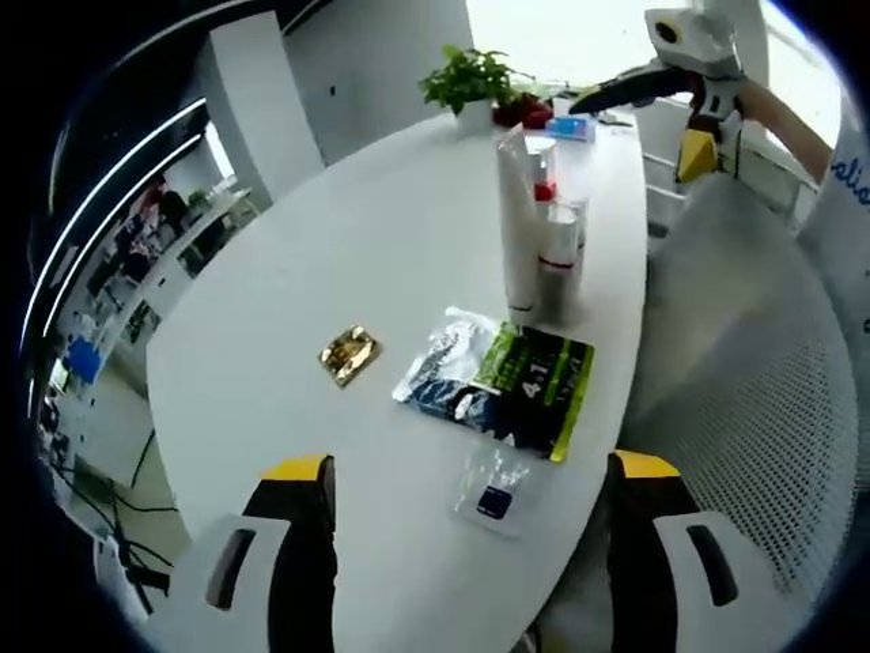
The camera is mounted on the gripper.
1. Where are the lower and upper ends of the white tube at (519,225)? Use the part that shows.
(522,325) and (510,126)
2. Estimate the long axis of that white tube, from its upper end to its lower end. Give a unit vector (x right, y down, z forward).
[0.23, 0.64, 0.73]
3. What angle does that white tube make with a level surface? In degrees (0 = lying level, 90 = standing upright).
89°
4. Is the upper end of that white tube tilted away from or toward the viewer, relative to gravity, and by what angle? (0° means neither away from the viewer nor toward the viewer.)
away by 1°
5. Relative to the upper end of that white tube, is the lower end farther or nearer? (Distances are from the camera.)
farther
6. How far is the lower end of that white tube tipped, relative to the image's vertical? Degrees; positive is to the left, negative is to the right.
-3
